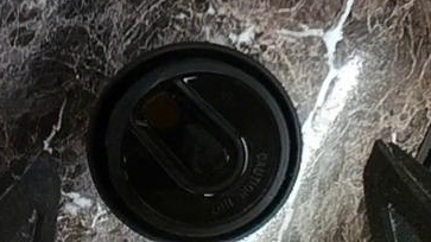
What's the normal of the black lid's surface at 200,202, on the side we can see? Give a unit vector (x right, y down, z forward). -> (0.13, 0.03, -0.99)
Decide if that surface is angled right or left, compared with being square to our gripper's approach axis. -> Right.
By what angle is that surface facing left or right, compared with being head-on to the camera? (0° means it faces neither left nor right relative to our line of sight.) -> 5° right.
